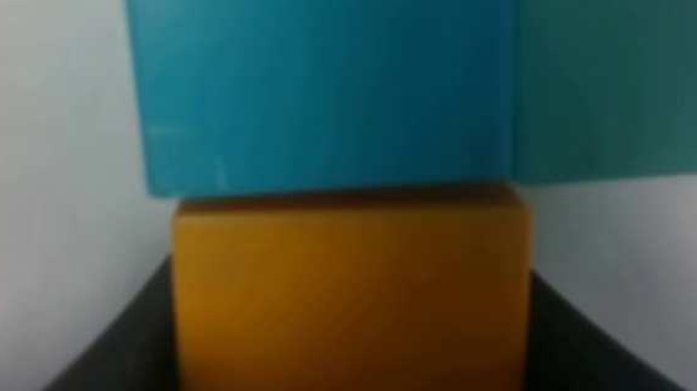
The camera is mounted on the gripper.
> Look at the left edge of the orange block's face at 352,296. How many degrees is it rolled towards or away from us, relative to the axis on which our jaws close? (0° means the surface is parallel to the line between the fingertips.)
1° away from us
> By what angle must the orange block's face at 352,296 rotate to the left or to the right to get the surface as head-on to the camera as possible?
turn it 4° to the left
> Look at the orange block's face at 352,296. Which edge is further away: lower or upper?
the lower edge
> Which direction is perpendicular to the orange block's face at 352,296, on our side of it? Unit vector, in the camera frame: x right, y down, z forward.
x=0.06, y=0.33, z=-0.94
